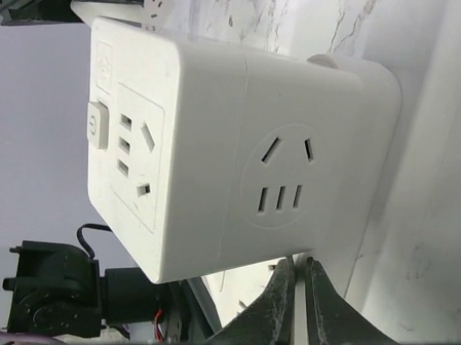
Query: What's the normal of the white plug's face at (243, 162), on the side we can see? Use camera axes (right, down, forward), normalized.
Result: [0.52, 0.37, -0.77]
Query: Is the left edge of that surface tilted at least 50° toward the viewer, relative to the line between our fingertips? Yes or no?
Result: no
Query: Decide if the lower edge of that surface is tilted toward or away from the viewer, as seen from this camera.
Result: away
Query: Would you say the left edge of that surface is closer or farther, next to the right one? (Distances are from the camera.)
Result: closer
